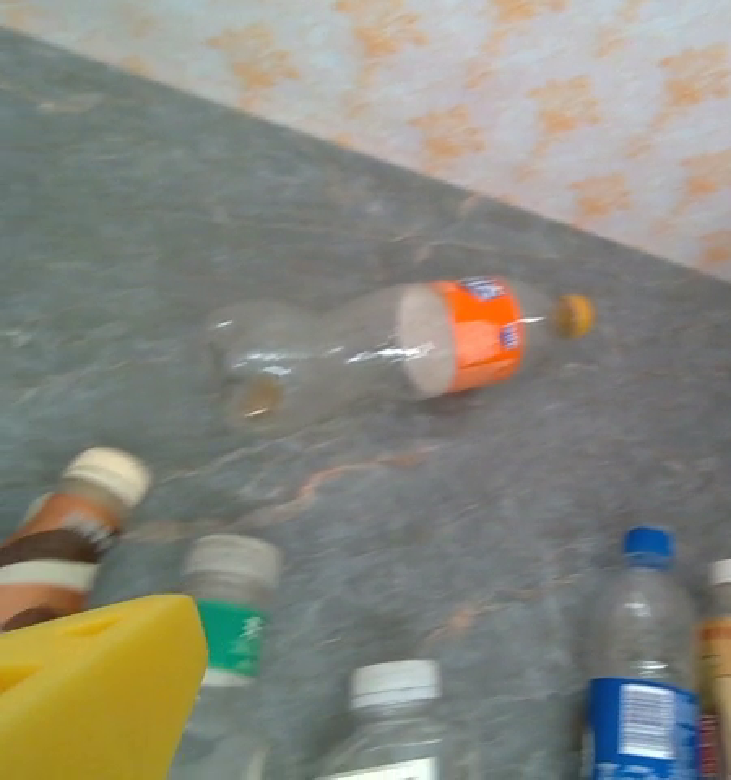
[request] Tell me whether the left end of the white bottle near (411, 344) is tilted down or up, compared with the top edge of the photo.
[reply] down
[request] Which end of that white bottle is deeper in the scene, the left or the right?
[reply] right
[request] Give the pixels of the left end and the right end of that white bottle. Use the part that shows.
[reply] (218, 386) and (592, 305)
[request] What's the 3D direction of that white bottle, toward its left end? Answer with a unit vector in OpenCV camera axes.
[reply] (-0.93, 0.23, -0.30)
